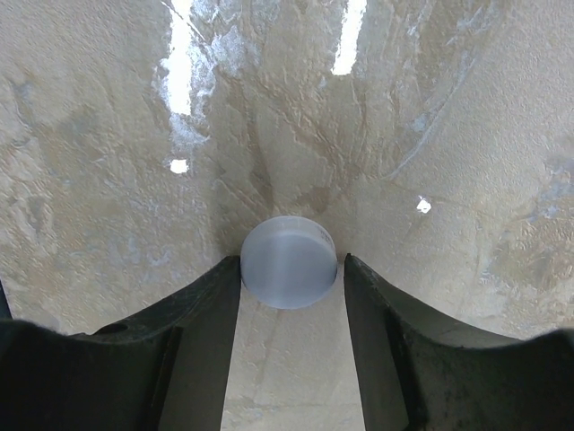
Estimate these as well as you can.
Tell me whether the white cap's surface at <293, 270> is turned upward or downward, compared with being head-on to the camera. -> downward
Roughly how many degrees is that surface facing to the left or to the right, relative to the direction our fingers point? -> 1 deg to the right
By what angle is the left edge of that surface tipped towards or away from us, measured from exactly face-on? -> 1 deg towards us
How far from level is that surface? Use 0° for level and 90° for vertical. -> 4 deg
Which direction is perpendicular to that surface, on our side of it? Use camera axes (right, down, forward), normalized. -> x=0.00, y=0.42, z=-0.91
